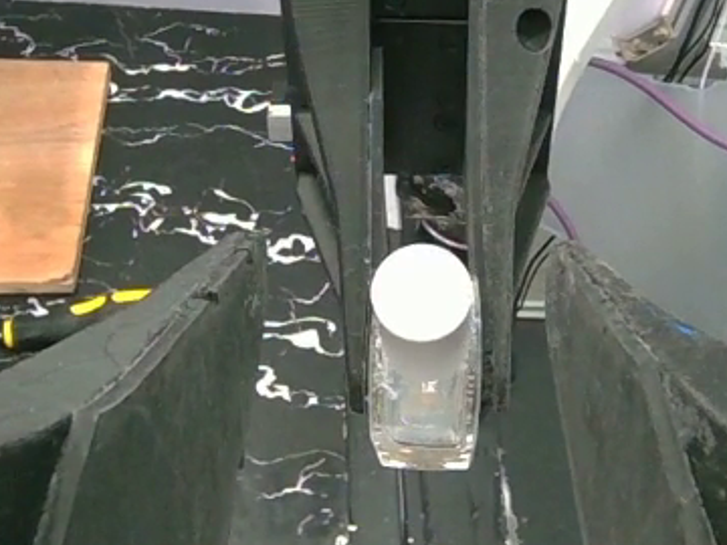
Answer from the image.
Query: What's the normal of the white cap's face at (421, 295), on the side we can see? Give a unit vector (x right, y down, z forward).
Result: x=-0.01, y=-0.17, z=-0.98
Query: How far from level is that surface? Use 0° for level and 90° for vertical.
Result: 25 deg
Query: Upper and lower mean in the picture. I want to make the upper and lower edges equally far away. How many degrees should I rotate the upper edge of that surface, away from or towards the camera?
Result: turn it 8 deg towards the camera
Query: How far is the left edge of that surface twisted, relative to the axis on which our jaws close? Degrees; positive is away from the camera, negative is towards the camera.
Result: -2
